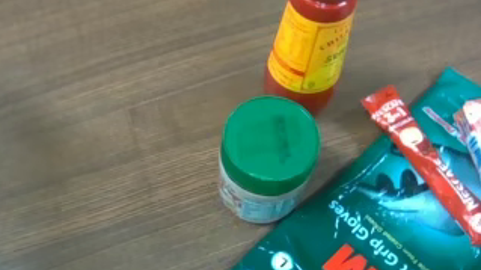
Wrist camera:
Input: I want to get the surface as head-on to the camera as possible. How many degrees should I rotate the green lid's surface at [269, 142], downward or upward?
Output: Turn it 28 degrees down
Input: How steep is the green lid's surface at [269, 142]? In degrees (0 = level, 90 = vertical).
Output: 2 degrees
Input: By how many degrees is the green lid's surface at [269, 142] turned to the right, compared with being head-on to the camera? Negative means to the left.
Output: 6
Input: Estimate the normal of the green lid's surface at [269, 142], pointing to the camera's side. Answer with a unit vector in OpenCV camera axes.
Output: [0.04, -0.48, -0.88]
